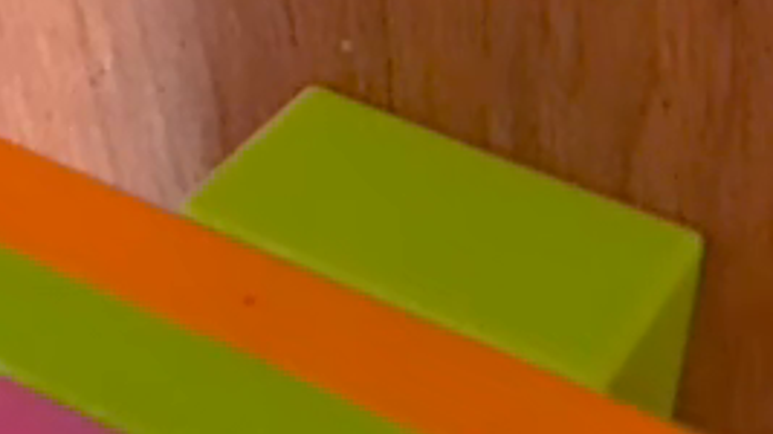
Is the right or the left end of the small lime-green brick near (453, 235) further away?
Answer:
The left end
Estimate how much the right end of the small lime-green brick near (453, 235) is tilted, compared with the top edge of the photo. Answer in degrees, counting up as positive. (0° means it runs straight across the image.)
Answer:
-22
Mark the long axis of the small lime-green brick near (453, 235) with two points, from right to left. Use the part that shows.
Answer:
(698, 336) and (212, 135)
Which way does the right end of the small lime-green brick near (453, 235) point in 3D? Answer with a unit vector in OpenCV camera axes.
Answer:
(0.87, 0.34, -0.35)
